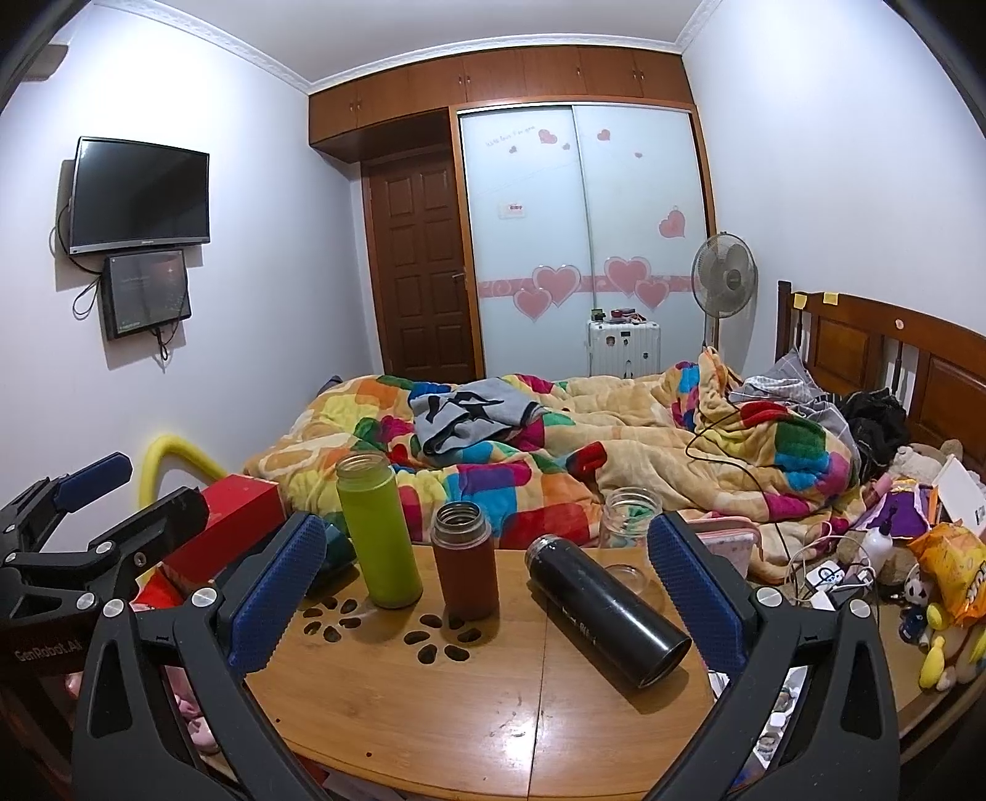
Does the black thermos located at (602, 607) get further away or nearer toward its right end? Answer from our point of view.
Nearer.
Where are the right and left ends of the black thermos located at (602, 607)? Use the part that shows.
(670, 672) and (536, 539)
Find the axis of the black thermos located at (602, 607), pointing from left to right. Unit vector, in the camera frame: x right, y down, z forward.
[0.41, 0.24, -0.88]
